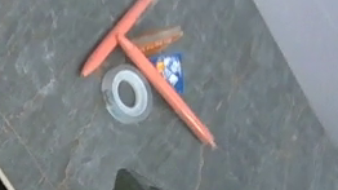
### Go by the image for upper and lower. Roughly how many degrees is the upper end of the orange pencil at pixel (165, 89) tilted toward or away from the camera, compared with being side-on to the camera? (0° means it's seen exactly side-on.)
29° toward the camera

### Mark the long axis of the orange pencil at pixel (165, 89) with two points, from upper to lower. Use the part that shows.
(117, 34) and (214, 146)

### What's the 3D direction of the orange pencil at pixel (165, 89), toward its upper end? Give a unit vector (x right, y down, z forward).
[-0.56, -0.67, -0.49]

